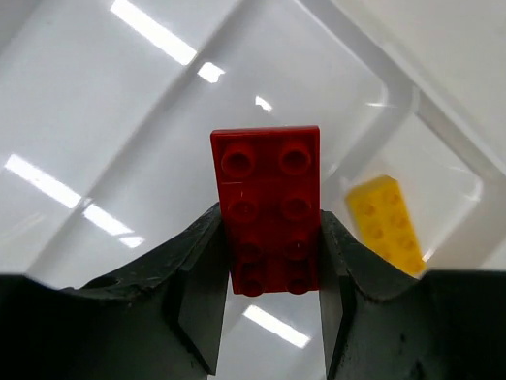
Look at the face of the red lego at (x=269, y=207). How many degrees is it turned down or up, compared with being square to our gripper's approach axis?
30° up
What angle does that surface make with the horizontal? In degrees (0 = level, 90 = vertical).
12°
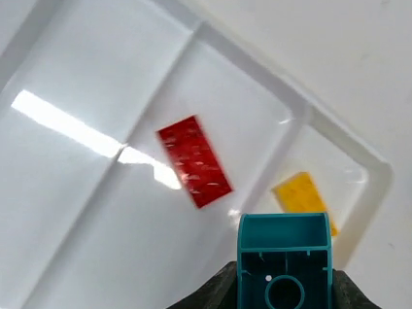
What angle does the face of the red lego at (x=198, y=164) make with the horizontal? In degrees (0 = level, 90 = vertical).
3°
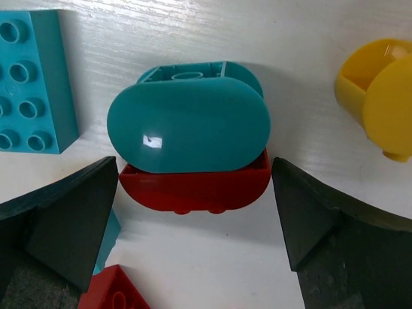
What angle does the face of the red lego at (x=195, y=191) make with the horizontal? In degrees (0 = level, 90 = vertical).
4°
